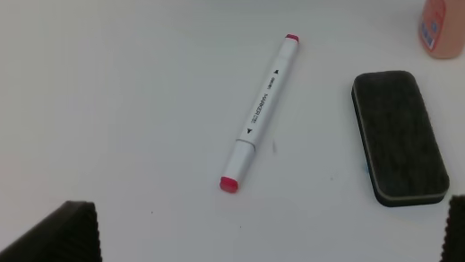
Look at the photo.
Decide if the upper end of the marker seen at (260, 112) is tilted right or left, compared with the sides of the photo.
Right

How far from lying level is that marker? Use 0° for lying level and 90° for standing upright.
0 degrees

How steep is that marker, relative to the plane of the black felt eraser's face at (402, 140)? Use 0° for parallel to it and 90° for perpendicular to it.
0 degrees

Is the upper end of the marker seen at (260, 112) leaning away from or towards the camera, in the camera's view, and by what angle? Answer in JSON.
{"direction": "away", "degrees": 32}

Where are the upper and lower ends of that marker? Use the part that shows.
(295, 35) and (225, 191)

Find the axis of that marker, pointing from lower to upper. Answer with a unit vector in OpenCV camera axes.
x=0.38, y=-0.80, z=0.47

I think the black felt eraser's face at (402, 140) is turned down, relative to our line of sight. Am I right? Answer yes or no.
No

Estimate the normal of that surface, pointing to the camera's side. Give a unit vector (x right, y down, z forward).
x=-0.06, y=-0.53, z=-0.85

